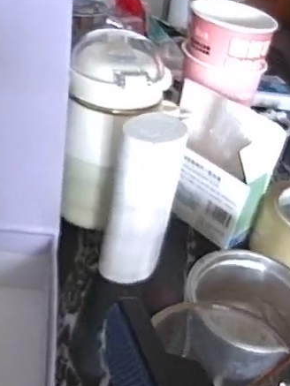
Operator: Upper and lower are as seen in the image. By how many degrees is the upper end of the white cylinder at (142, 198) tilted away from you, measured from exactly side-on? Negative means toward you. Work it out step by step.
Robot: Ends: upper (157, 112); lower (124, 284)
Axis, lower to upper (right, down, forward): [0.16, -0.82, -0.55]
Result: -35
